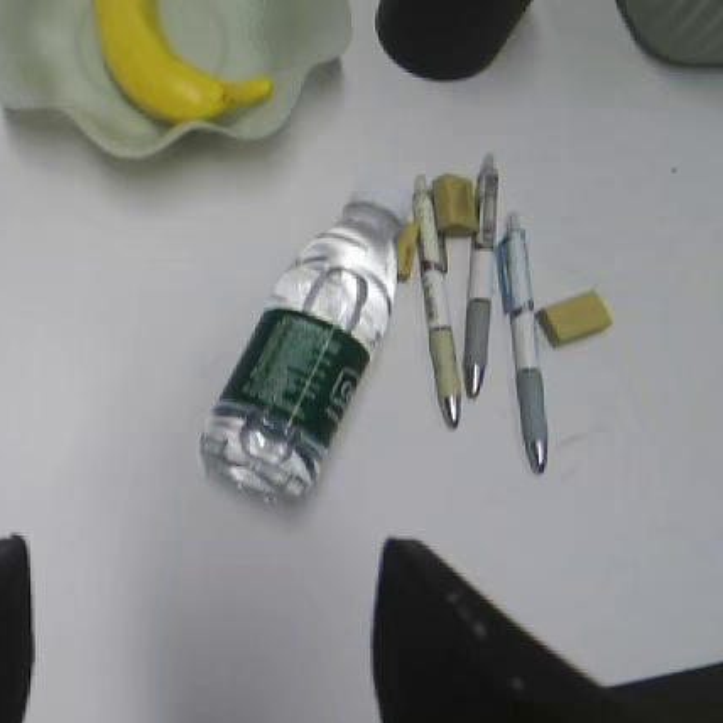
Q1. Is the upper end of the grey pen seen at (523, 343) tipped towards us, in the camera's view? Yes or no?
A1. no

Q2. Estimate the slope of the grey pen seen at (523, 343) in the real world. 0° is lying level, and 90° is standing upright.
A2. 0°

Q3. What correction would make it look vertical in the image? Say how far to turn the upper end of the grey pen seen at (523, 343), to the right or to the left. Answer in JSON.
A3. {"turn": "right", "degrees": 7}

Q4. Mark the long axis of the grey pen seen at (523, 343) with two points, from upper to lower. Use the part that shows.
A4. (507, 214) and (540, 472)

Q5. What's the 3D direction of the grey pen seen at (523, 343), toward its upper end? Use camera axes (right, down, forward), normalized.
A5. (-0.07, -0.96, 0.27)

